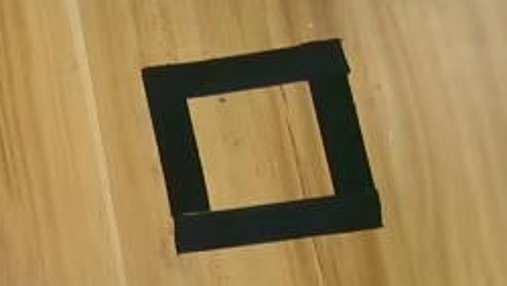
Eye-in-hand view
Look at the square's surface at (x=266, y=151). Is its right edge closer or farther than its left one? Farther.
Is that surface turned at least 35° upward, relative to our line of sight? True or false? False.
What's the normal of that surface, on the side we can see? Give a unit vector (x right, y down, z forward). (0.30, -0.32, -0.90)
